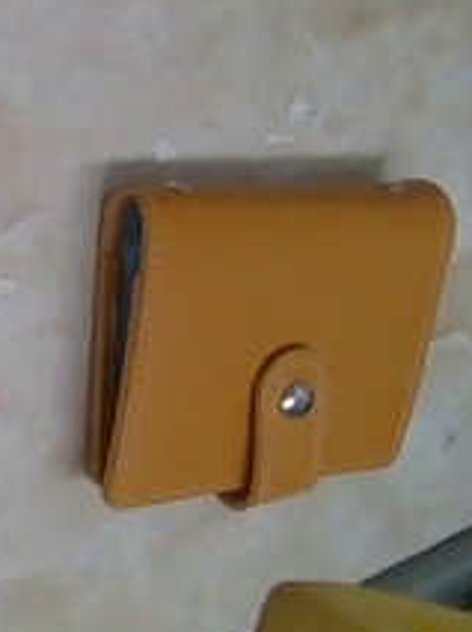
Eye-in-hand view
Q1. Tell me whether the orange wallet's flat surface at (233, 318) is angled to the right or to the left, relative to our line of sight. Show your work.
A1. Normal (right, down, forward): [0.73, 0.25, -0.63]
Result: Right.

